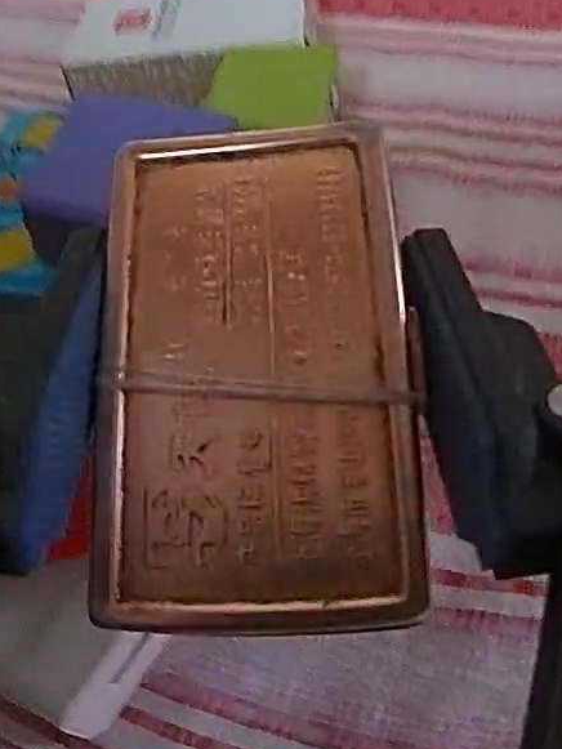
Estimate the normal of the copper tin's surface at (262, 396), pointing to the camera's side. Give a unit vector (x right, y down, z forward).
x=-0.08, y=-0.30, z=-0.95
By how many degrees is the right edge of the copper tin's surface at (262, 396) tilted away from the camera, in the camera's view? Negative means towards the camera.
-6
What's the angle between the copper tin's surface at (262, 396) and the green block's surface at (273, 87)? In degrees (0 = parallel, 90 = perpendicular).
13°
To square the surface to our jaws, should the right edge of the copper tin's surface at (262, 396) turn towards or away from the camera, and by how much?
Turn it 7° away from the camera
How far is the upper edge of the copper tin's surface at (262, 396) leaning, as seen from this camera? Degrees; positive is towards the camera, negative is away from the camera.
-16
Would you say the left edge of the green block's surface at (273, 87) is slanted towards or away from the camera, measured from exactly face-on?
Away
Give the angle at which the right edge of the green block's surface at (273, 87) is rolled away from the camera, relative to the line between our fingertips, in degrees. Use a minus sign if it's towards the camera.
-9
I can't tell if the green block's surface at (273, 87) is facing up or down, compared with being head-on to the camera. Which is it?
Up
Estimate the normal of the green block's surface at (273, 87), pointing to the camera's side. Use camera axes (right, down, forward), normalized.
x=-0.13, y=-0.51, z=-0.85
